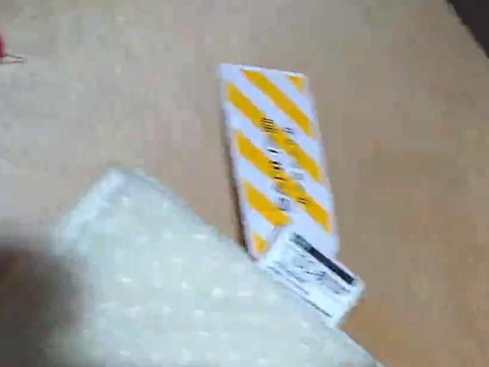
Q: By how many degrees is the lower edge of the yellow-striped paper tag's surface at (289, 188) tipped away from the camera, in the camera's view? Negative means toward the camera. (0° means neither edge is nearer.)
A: -18
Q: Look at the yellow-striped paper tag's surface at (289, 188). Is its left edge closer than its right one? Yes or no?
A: Yes.
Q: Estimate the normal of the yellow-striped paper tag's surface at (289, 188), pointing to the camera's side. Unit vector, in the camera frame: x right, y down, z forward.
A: [0.40, -0.28, -0.87]
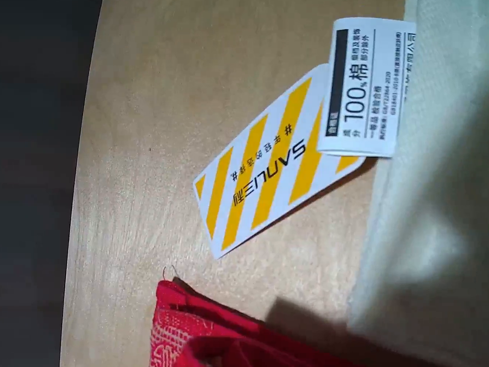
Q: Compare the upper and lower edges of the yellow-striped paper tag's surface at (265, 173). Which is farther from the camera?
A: Upper.
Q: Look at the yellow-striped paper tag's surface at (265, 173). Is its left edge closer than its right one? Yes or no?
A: No.
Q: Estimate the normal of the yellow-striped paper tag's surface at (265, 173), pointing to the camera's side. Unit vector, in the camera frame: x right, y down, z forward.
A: [-0.72, -0.12, -0.68]
